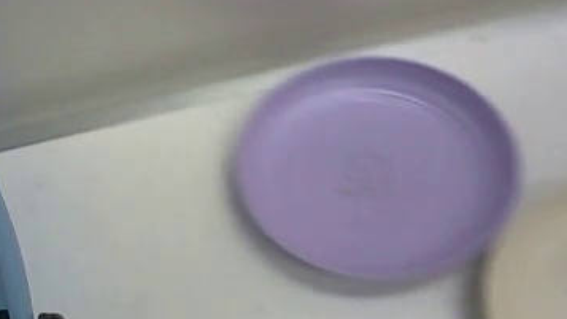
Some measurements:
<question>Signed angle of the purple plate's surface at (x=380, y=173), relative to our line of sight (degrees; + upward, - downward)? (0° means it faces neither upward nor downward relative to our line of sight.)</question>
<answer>31</answer>
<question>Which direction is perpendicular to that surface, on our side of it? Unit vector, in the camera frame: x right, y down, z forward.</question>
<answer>x=0.04, y=-0.53, z=-0.84</answer>
